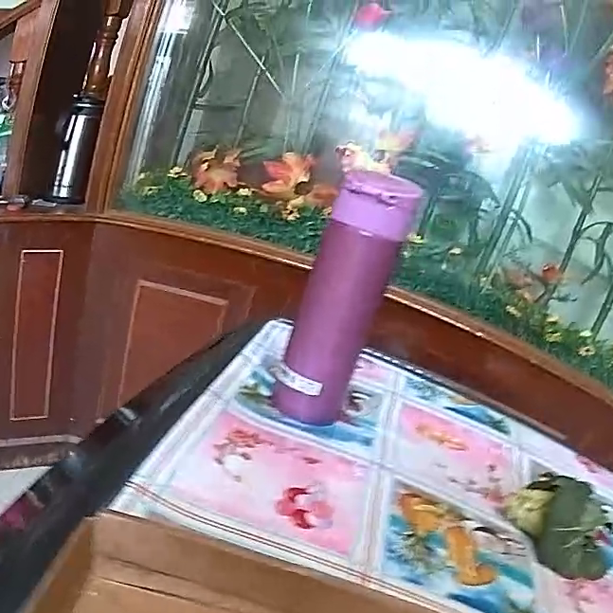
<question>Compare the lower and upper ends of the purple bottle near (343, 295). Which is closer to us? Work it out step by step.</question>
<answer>Ends: upper (390, 174); lower (297, 419)
Axis, lower to upper (right, down, forward): (0.31, -0.92, -0.24)
Result: the upper end</answer>
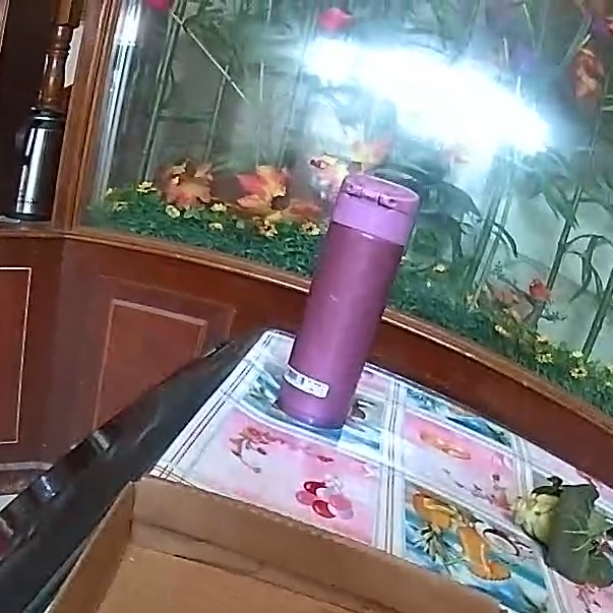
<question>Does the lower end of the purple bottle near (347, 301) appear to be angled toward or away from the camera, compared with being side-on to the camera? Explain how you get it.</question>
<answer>Ends: lower (307, 424); upper (384, 180)
Axis, upper to lower (right, down, forward): (-0.29, 0.94, 0.17)
Result: away from the camera</answer>
